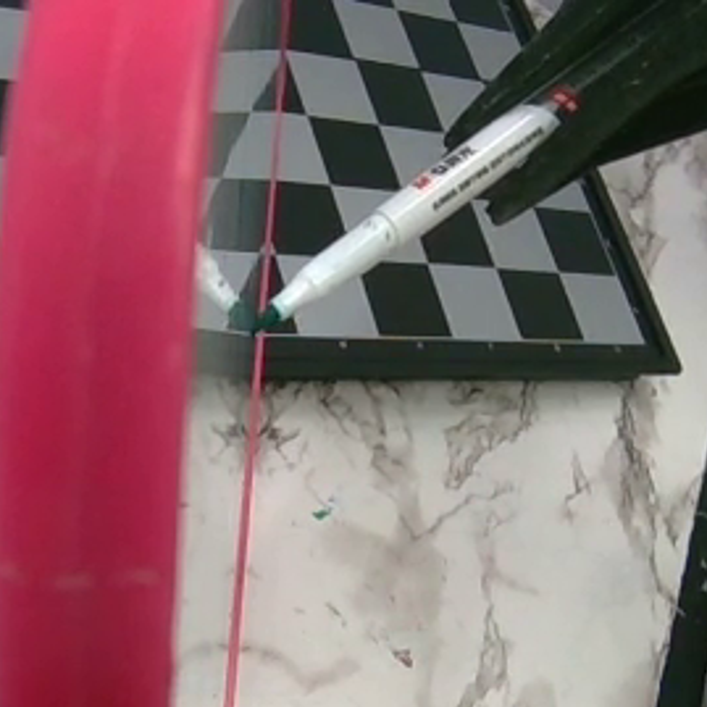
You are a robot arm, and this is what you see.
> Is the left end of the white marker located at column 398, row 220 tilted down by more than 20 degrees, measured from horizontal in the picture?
Yes.
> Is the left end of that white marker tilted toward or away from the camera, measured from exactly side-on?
Toward.
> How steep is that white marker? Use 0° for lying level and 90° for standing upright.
24 degrees.
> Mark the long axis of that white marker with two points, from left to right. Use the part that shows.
column 257, row 321 and column 555, row 108
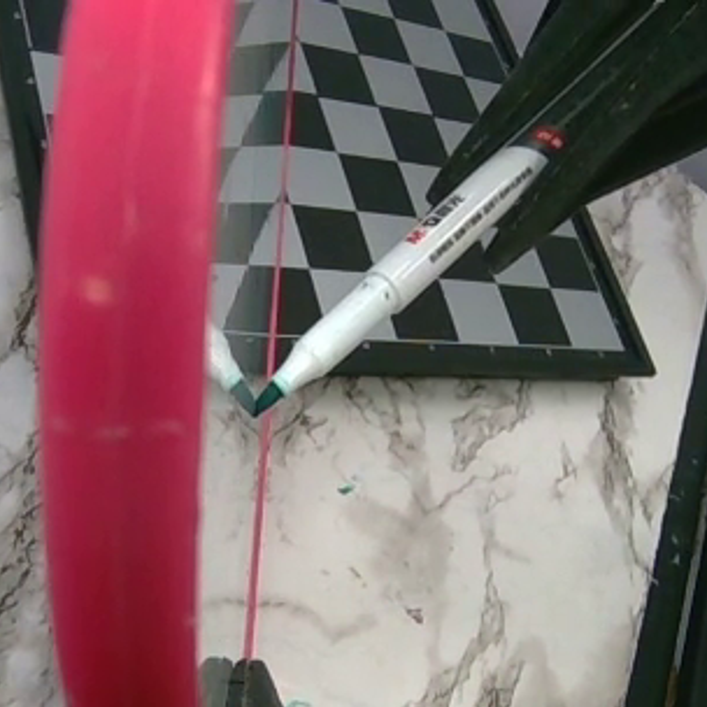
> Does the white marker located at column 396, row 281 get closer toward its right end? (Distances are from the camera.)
No.
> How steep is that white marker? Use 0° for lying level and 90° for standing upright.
22 degrees.
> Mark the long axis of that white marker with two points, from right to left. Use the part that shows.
column 556, row 132 and column 254, row 412
